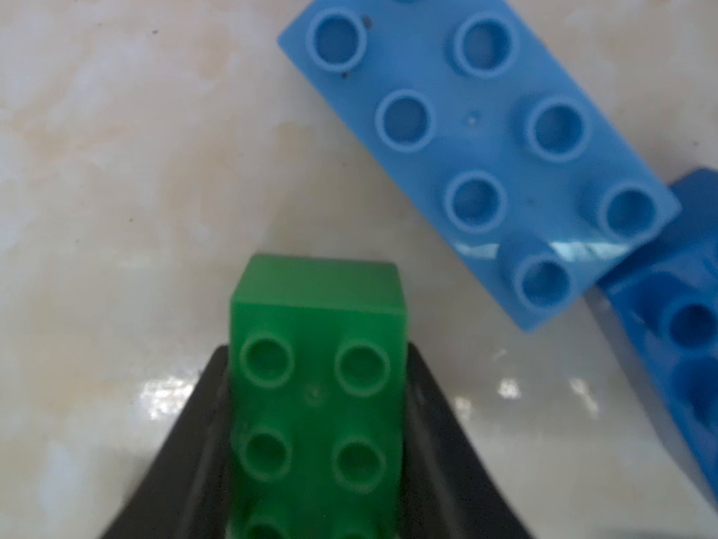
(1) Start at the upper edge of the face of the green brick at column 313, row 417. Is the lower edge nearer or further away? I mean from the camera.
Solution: Further away
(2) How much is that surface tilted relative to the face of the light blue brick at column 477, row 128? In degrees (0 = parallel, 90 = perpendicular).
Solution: 4 deg
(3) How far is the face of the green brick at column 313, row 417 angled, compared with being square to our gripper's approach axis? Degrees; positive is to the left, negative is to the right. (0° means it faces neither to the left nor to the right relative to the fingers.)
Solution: 4
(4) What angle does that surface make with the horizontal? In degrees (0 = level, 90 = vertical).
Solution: 6 deg
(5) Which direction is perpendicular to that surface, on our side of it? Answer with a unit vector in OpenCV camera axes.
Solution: x=0.03, y=0.29, z=-0.96
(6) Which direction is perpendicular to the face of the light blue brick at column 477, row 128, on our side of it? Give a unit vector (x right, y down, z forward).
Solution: x=0.02, y=0.36, z=-0.93
